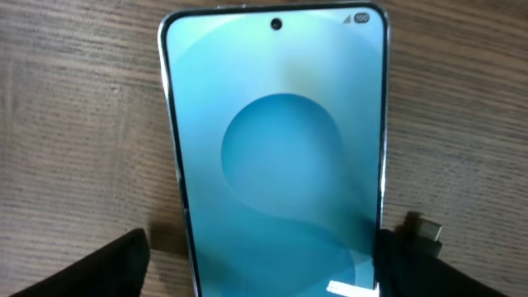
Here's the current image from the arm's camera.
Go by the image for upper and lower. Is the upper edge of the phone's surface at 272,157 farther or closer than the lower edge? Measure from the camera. closer
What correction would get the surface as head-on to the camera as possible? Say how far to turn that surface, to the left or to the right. turn it to the left by 5 degrees
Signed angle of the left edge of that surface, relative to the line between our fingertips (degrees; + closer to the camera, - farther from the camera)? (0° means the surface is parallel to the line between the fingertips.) 3
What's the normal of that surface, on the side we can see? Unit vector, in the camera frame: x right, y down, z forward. (0.05, 0.20, -0.98)
